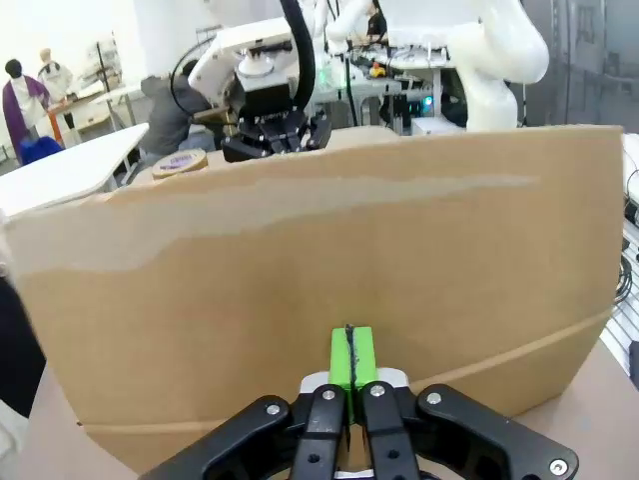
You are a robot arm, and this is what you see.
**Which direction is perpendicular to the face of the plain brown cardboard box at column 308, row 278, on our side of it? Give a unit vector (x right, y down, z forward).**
[0.14, 0.34, -0.93]

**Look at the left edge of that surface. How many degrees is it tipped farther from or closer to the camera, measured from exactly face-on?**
7 degrees closer to the camera

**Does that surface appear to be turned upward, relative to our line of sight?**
no

